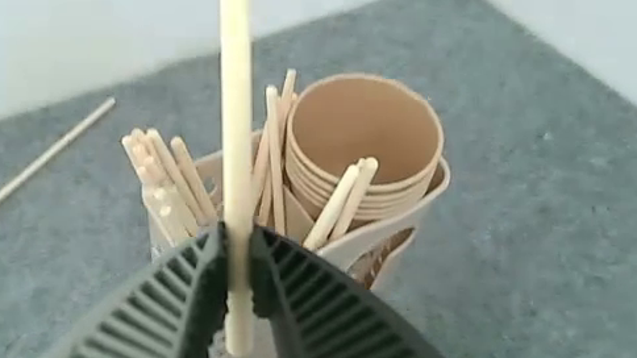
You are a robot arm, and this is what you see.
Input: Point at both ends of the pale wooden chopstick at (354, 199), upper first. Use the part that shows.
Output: (373, 158) and (334, 241)
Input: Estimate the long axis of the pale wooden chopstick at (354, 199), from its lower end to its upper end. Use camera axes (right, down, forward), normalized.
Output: x=0.30, y=-0.73, z=-0.62
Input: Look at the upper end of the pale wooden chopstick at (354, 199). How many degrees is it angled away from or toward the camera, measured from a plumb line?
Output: 10 degrees away from the camera
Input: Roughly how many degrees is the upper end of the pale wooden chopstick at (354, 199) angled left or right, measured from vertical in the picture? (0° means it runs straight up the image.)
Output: 25 degrees right
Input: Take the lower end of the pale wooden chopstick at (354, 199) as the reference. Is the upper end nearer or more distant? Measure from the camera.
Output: nearer
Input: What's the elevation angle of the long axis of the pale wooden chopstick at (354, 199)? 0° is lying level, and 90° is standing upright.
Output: 79 degrees
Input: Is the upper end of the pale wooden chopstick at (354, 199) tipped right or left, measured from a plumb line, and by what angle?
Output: 5 degrees right
